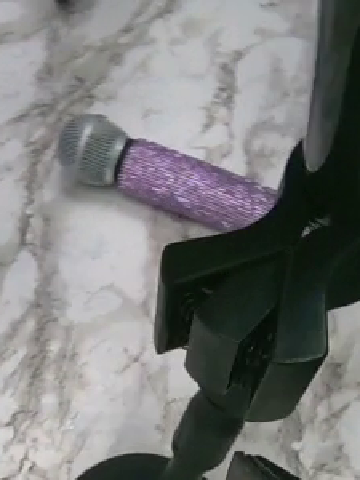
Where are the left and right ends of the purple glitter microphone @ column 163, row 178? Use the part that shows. column 59, row 137 and column 266, row 219
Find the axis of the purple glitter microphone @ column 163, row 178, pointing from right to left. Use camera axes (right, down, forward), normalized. [-0.92, -0.38, 0.06]
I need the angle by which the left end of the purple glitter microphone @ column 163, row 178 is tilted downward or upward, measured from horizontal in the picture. up by 22 deg
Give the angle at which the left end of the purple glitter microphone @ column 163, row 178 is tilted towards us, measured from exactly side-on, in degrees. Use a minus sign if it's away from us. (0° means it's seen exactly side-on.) -7
